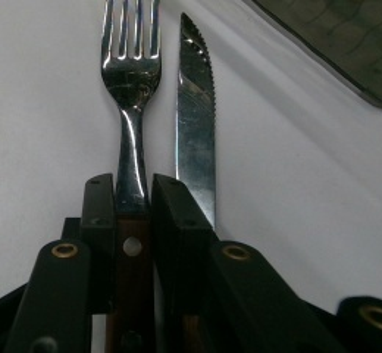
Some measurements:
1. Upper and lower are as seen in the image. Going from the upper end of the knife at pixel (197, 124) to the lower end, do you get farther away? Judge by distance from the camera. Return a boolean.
false
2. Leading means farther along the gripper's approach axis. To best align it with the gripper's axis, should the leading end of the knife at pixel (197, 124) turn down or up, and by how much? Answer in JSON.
{"turn": "down", "degrees": 53}
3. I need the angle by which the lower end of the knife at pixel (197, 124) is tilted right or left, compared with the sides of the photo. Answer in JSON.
{"direction": "right", "degrees": 1}
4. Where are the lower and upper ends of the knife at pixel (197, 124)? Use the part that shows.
(199, 227) and (193, 12)
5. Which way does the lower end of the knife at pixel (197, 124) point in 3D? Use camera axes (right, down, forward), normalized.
x=0.01, y=0.94, z=-0.33
